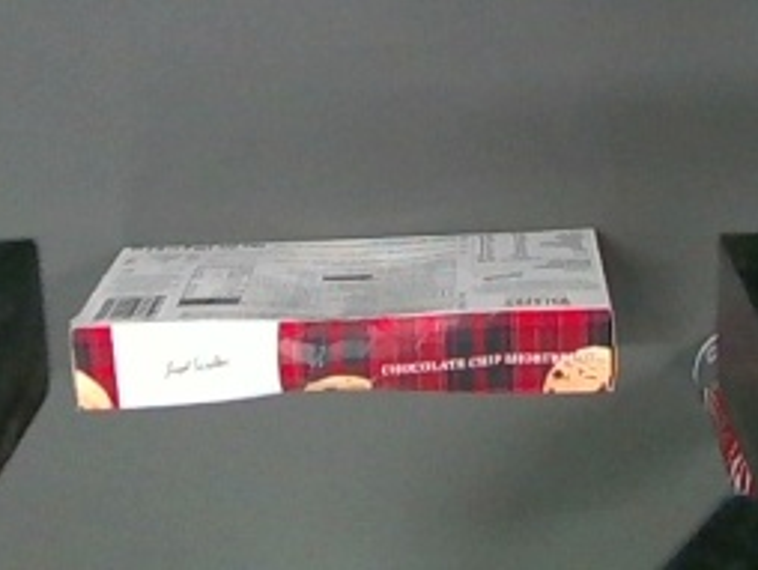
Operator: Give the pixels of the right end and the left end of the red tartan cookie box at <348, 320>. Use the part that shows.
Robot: <612, 311> and <72, 328>
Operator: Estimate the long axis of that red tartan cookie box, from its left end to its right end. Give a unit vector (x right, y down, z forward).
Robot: [0.99, -0.02, -0.12]
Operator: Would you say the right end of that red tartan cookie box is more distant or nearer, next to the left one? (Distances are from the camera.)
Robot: Nearer.
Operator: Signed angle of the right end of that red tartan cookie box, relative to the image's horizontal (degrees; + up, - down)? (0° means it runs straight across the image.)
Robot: 2
